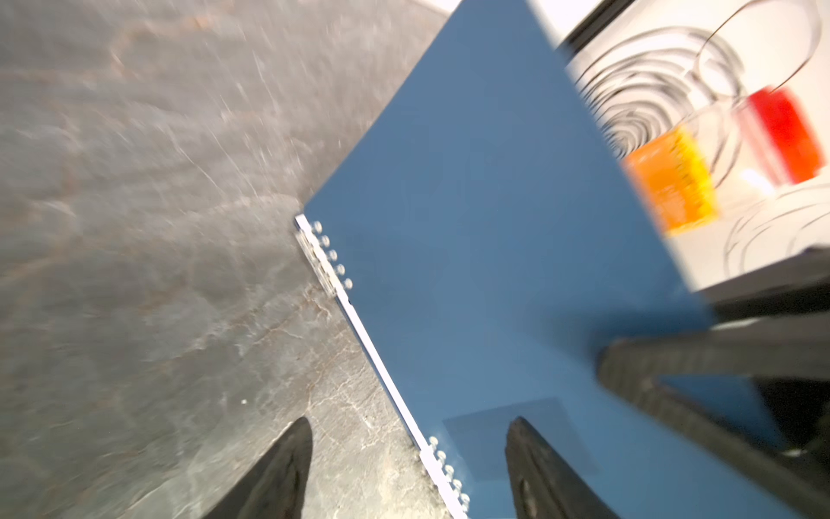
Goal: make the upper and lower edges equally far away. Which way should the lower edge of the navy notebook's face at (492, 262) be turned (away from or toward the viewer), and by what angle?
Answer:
Turn it toward the viewer by 18 degrees
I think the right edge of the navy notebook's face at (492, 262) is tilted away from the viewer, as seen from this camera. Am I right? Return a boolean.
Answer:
False
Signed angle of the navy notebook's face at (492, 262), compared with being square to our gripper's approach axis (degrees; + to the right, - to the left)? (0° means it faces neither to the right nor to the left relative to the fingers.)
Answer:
-30
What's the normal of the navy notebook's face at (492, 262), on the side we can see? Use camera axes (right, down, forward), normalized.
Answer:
[-0.49, 0.28, -0.82]
